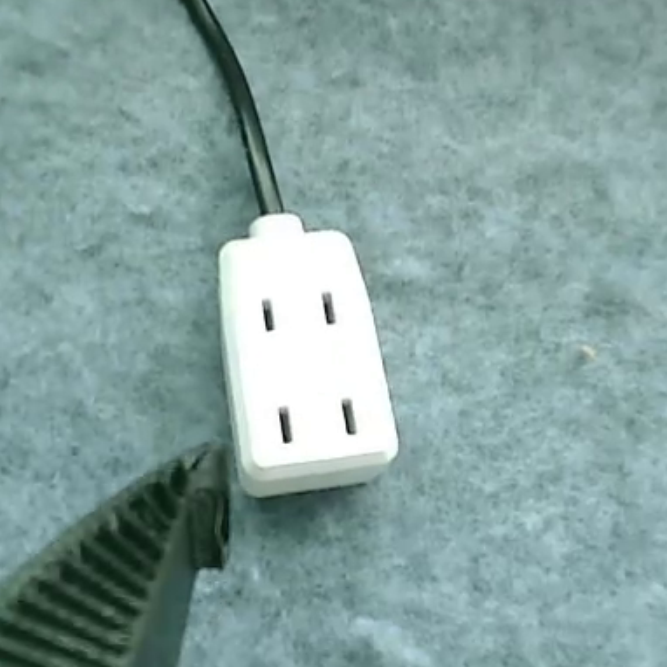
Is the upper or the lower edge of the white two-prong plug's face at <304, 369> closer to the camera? lower
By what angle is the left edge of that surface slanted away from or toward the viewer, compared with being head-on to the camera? toward by 5 degrees
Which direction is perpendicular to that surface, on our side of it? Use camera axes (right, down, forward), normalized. x=0.12, y=-0.35, z=-0.93
